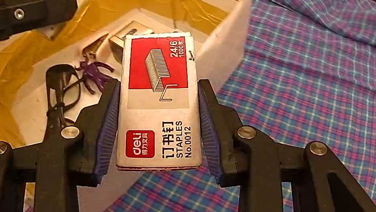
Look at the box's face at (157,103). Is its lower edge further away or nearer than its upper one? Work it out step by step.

Normal (right, down, forward): [0.03, -0.31, -0.95]
Result: nearer

